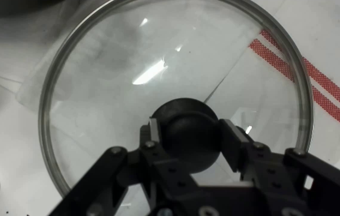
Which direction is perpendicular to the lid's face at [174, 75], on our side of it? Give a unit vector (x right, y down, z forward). x=0.10, y=0.14, z=-0.99
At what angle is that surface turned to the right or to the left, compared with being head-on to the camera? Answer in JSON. {"direction": "right", "degrees": 7}
